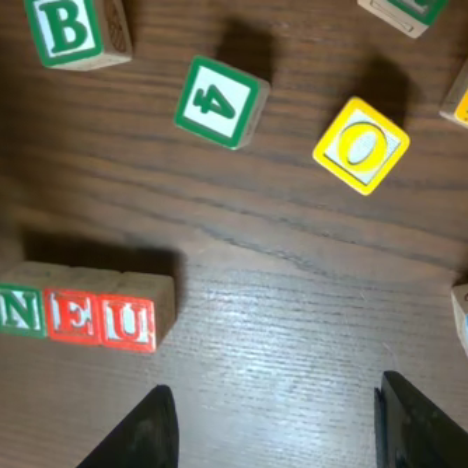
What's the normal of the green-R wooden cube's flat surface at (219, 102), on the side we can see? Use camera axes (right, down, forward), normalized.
[-0.22, 0.29, -0.93]
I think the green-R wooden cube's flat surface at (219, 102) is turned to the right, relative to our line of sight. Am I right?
No
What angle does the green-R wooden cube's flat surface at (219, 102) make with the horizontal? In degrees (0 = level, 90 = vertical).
0°
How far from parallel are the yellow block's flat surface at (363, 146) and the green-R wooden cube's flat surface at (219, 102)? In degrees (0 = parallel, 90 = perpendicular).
3°
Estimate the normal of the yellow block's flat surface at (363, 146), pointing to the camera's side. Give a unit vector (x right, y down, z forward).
[-0.19, 0.27, -0.95]
